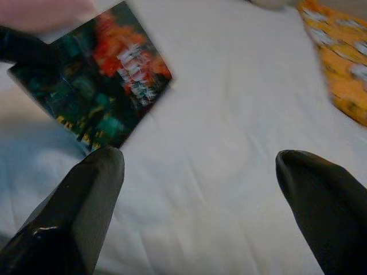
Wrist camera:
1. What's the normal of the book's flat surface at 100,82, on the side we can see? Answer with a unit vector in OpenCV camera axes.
(0.70, -0.04, -0.71)
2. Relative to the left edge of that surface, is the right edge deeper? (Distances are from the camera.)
yes
